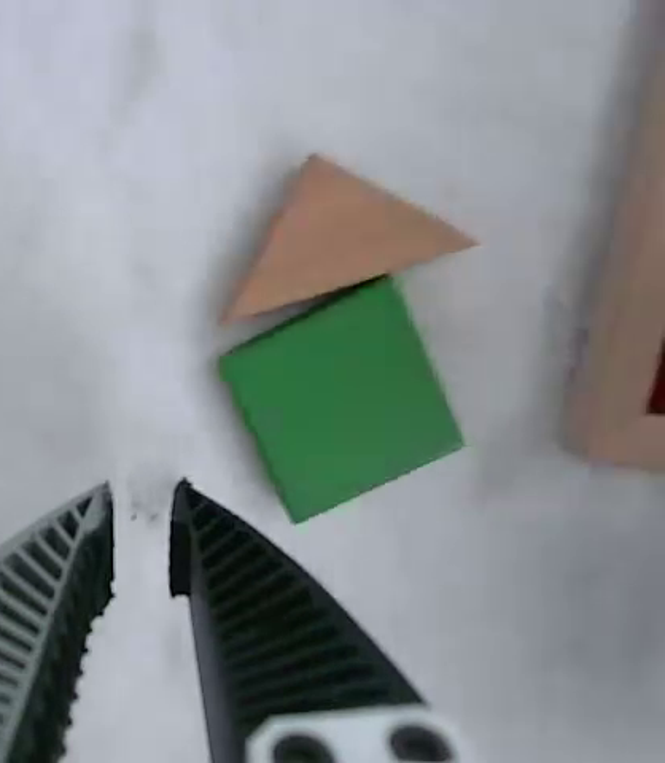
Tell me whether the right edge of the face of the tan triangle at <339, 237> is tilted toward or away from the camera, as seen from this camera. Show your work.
Normal (right, down, forward): x=0.21, y=0.17, z=-0.96
Result: away

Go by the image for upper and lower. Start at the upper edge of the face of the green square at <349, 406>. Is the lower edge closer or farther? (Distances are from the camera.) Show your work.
Normal (right, down, forward): x=0.21, y=0.13, z=-0.97
Result: farther

